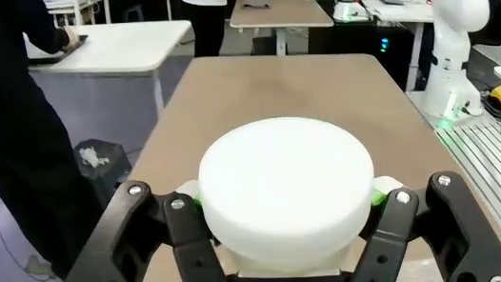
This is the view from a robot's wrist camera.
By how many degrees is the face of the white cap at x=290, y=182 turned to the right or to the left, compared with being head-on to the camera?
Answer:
0°.
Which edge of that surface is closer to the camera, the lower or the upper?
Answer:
The lower edge.
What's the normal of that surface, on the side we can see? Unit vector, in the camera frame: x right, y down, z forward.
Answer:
(-0.07, -0.73, -0.68)
